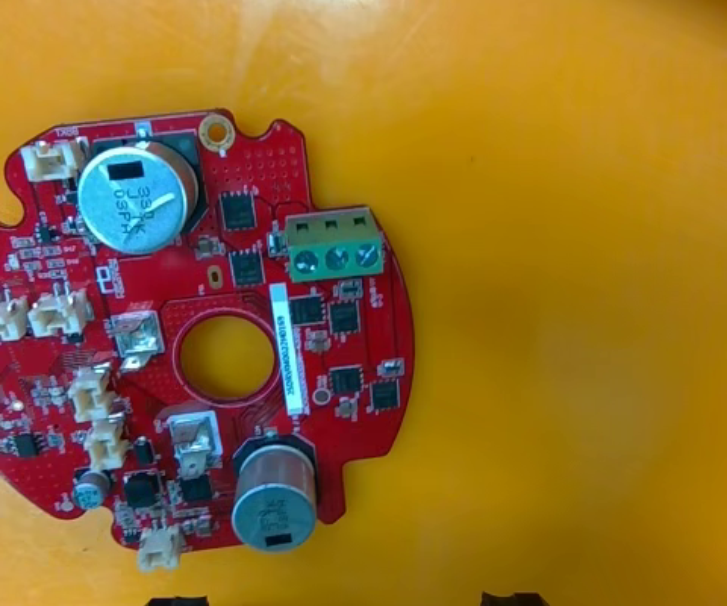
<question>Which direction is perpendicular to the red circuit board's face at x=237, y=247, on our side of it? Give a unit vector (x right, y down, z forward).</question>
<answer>(0.12, 0.31, -0.94)</answer>
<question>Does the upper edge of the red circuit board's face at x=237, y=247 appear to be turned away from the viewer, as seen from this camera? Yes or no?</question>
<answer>no</answer>
